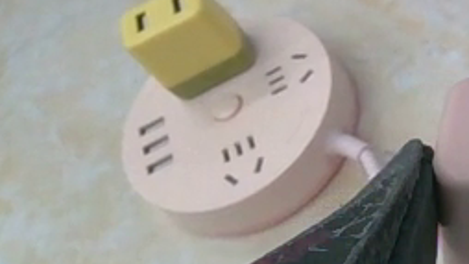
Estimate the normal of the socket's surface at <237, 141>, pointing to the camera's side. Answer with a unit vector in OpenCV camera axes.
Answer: (-0.50, -0.47, -0.73)
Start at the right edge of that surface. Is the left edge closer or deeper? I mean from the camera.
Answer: deeper
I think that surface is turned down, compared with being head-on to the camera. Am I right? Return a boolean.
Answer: false
